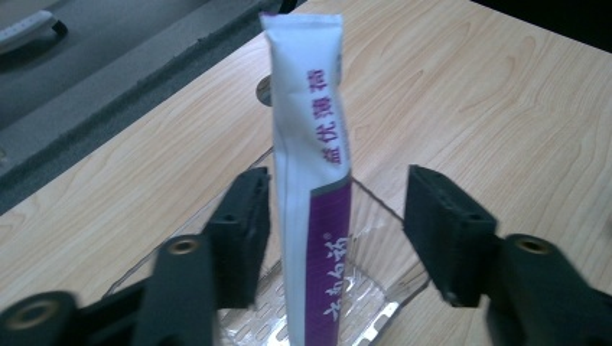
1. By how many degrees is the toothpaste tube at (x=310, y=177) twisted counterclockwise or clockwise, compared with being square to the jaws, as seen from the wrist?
Counterclockwise by 3°.
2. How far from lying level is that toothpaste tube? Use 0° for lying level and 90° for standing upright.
52°.
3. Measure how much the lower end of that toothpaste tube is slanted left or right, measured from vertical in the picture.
Right by 3°.
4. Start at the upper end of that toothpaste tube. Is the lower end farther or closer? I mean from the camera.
Farther.
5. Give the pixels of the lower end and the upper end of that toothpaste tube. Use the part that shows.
(x=320, y=345) and (x=301, y=12)
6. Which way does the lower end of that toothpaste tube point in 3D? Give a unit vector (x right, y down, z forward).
(0.06, 0.92, 0.38)
